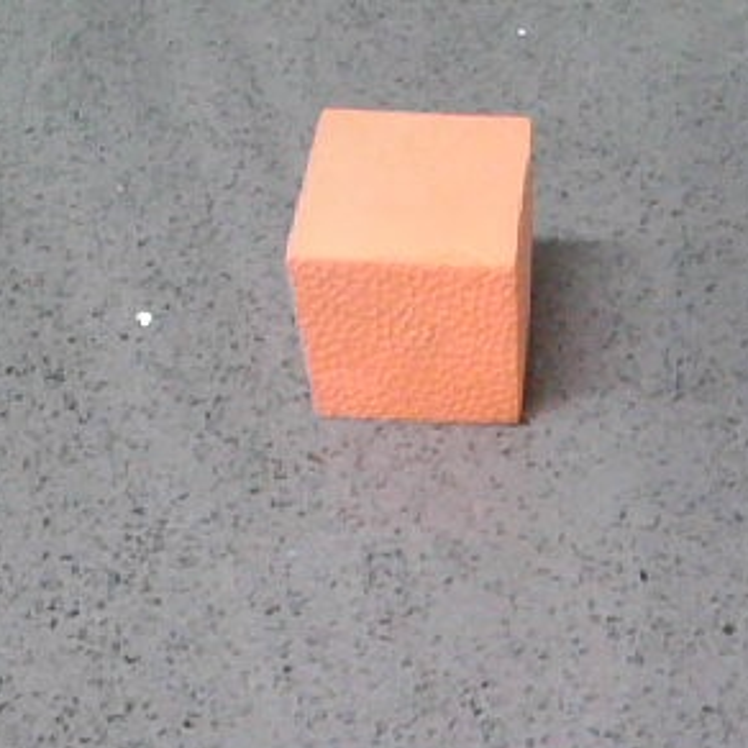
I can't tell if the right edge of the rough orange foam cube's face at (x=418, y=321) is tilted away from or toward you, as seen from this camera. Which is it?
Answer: toward
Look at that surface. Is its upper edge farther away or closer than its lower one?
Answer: closer
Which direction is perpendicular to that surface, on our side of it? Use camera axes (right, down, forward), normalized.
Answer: x=-0.14, y=0.71, z=-0.69
